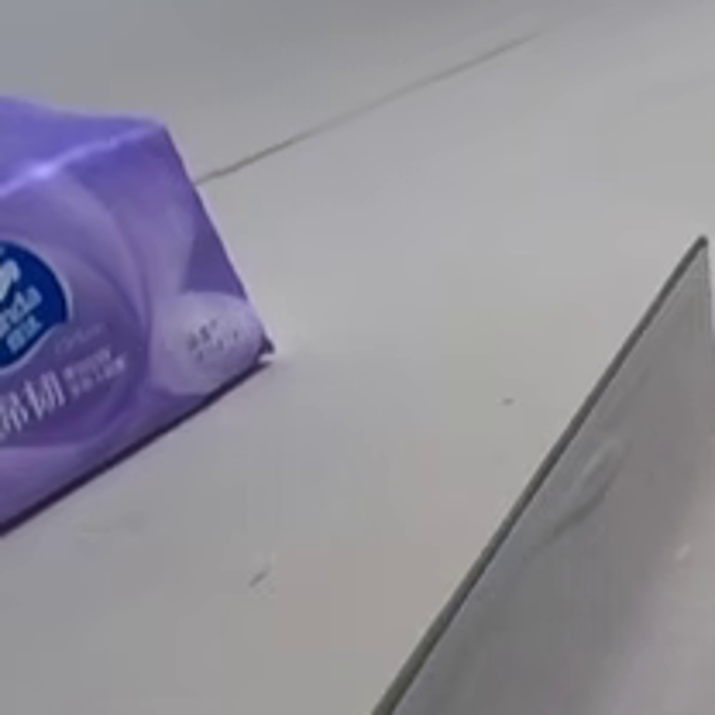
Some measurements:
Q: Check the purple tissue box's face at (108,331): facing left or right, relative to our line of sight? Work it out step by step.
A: Normal (right, down, forward): x=0.73, y=0.06, z=-0.68
Result: right
